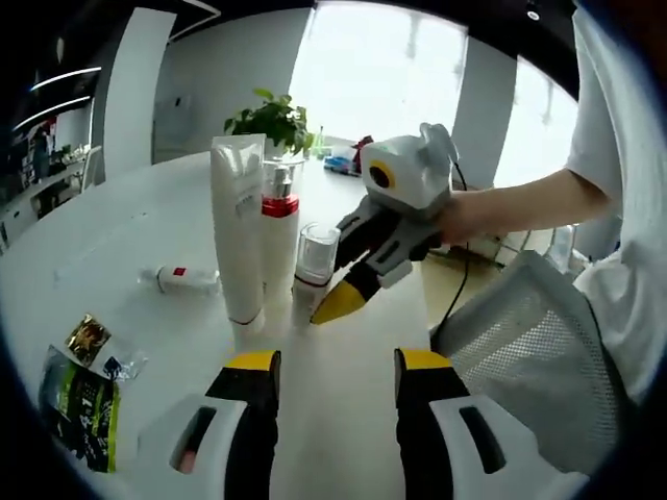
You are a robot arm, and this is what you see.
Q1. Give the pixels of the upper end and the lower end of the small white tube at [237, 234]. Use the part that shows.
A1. [239, 134] and [249, 333]

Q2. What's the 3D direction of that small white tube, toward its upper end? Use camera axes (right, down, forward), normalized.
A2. [0.16, -0.86, -0.49]

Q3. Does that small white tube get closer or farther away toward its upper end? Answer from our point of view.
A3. closer

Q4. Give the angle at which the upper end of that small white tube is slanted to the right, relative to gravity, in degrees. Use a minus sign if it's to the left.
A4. -1

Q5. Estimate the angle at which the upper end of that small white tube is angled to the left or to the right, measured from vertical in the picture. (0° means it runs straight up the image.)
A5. 3 degrees left

